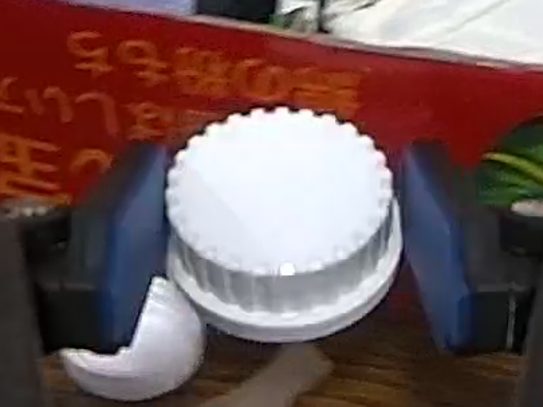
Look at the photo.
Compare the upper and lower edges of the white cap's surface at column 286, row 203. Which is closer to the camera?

Lower.

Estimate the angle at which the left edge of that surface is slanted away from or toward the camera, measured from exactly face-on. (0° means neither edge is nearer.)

1 degree away.

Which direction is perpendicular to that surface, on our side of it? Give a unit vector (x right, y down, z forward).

x=-0.03, y=-0.63, z=-0.77

